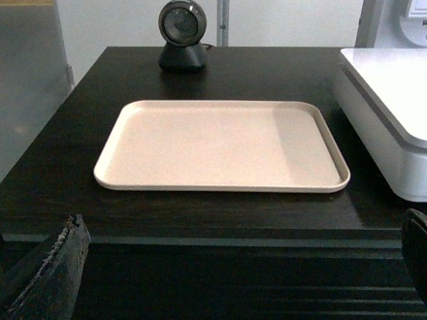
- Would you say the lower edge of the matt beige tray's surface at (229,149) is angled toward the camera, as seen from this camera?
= Yes.
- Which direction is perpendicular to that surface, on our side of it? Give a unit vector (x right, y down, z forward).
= (-0.02, -0.83, -0.56)
